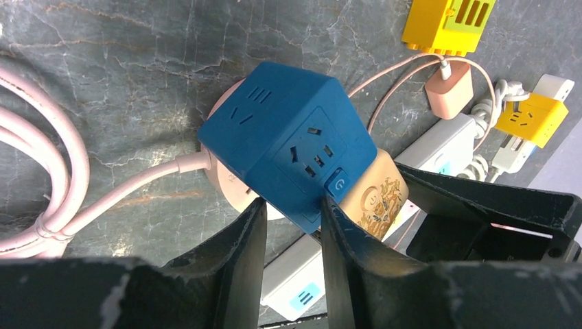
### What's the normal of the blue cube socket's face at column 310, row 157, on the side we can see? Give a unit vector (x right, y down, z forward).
(0.47, 0.38, -0.79)

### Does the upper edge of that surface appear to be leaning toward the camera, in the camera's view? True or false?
True.

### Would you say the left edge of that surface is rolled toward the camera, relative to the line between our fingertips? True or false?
True.

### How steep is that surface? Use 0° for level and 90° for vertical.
8°.

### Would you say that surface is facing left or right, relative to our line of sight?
Right.

